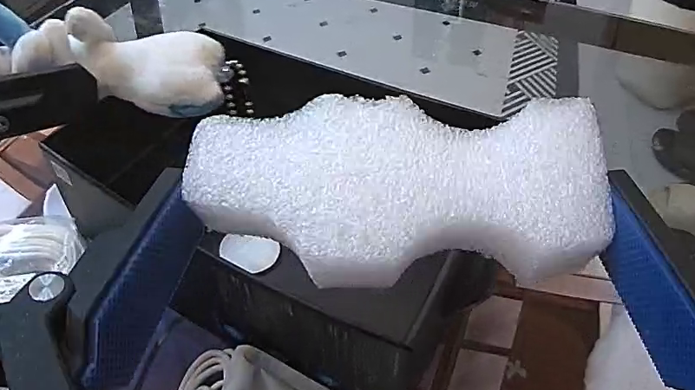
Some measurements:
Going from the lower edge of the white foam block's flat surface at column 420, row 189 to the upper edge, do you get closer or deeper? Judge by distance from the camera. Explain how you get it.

Normal (right, down, forward): [-0.09, -0.39, -0.92]
Result: Deeper.

